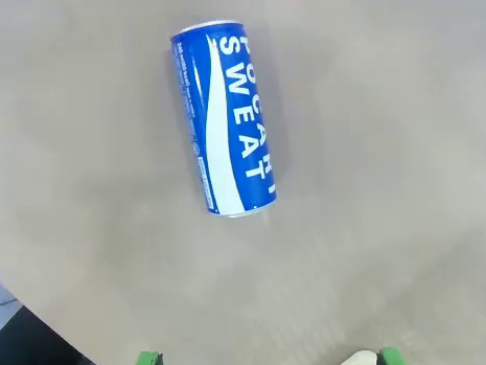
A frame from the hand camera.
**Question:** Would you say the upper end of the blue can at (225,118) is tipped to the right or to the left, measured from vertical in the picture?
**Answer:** Left.

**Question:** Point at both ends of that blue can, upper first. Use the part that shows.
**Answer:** (205,22) and (244,215)

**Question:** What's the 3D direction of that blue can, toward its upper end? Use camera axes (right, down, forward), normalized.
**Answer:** [-0.19, -0.97, -0.18]

